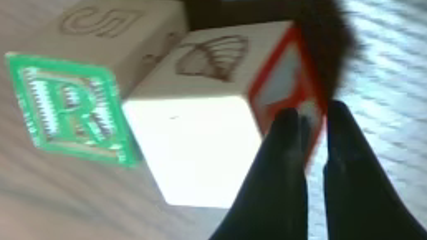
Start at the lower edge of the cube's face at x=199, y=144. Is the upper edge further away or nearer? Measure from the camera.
Nearer
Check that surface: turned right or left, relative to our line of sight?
Left
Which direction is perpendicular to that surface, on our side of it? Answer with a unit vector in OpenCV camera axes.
x=-0.42, y=0.60, z=-0.68
